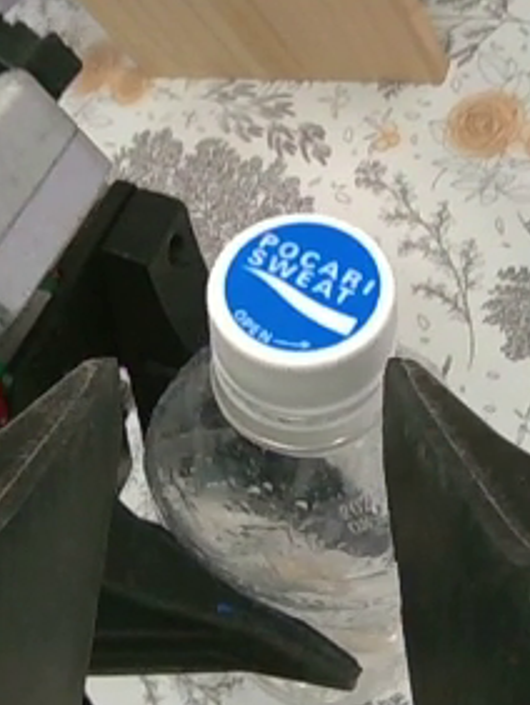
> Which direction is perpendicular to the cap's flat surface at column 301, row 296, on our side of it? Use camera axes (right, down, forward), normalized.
(-0.05, -0.48, -0.88)
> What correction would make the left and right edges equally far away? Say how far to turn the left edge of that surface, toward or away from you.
turn it toward me by 1 deg
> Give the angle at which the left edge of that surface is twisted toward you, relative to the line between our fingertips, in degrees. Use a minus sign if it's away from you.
-3
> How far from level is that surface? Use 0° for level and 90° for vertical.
24 deg
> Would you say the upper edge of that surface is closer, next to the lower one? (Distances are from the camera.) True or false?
false
